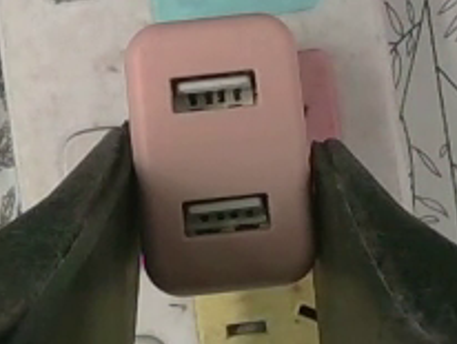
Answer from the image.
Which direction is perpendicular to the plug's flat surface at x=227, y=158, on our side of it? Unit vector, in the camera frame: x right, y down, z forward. (0.00, 0.07, -1.00)
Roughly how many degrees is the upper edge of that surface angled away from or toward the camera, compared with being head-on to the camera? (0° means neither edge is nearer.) Toward by 3 degrees.
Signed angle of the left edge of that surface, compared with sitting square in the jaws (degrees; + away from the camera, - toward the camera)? -1
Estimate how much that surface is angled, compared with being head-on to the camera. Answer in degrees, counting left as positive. 0
